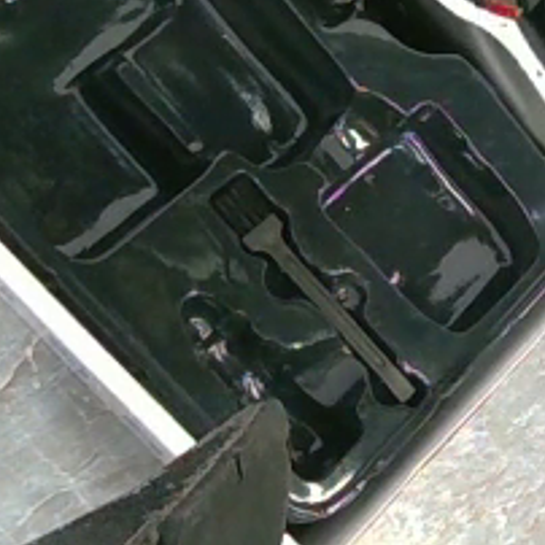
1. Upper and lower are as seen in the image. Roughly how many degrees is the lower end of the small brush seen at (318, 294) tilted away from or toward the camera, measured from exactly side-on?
4° away.
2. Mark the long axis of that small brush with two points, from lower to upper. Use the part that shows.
(411, 400) and (223, 186)
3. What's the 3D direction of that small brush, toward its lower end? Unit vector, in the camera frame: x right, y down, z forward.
[0.66, 0.75, 0.03]
